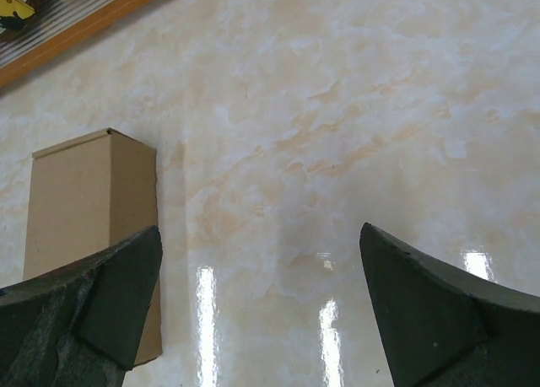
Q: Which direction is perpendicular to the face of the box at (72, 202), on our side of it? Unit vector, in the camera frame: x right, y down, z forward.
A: x=-0.35, y=-0.20, z=-0.91
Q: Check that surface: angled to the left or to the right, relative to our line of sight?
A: to the left
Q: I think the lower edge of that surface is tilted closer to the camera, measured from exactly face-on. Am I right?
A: yep
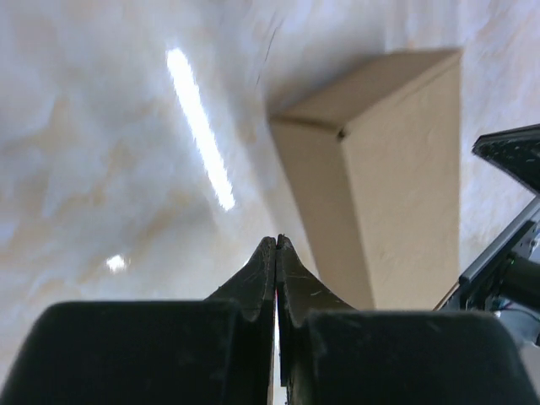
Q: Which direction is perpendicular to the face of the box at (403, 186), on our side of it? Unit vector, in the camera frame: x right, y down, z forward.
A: x=0.58, y=0.29, z=-0.76
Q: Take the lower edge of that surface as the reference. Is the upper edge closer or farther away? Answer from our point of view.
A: closer
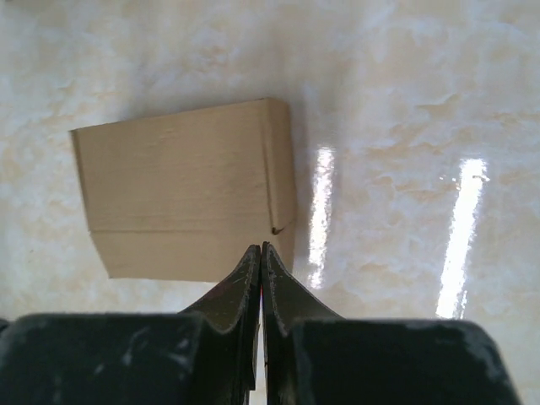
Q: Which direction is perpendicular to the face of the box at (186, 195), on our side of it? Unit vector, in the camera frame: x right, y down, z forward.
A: x=-0.34, y=0.17, z=-0.92
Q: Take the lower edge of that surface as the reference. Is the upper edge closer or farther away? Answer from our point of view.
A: closer
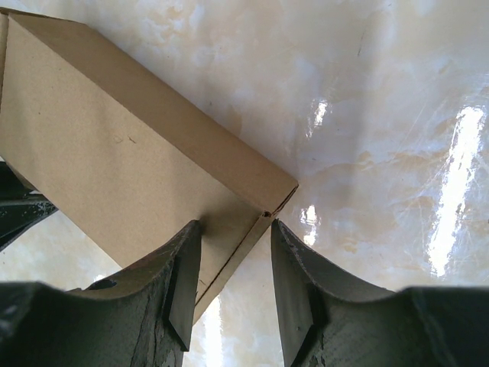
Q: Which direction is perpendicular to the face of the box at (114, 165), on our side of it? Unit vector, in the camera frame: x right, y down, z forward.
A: x=-0.39, y=0.27, z=-0.88
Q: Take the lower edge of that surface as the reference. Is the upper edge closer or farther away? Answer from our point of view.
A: closer
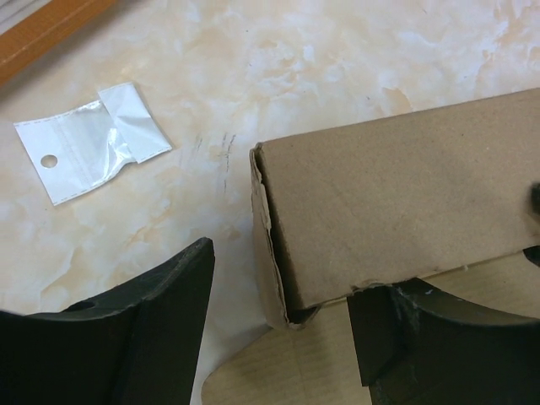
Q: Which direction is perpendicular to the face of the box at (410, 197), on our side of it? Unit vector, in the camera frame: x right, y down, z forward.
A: x=0.06, y=-0.23, z=-0.97
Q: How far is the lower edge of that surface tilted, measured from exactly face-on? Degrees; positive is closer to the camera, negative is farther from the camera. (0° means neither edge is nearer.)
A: 16
